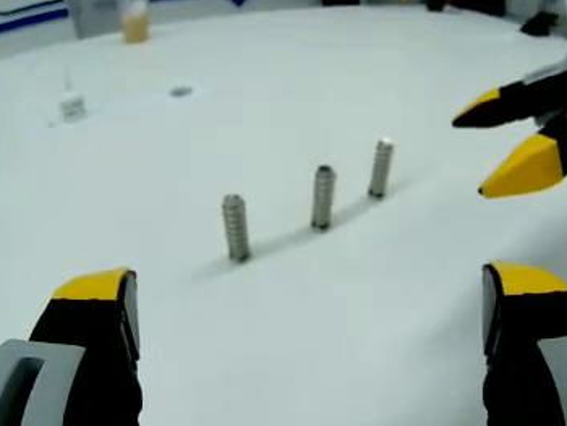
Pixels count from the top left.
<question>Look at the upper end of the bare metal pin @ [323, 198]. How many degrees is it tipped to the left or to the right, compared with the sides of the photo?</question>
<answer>6° right.</answer>
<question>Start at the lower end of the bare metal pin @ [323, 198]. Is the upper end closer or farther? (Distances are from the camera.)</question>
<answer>Closer.</answer>
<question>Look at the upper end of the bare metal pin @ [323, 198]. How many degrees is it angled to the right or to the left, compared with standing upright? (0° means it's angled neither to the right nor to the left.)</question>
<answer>1° right.</answer>
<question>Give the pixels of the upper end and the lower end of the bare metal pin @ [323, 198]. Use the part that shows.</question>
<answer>[326, 165] and [319, 230]</answer>
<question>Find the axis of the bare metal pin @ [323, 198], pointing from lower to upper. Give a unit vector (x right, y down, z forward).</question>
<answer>(0.01, -0.73, -0.68)</answer>
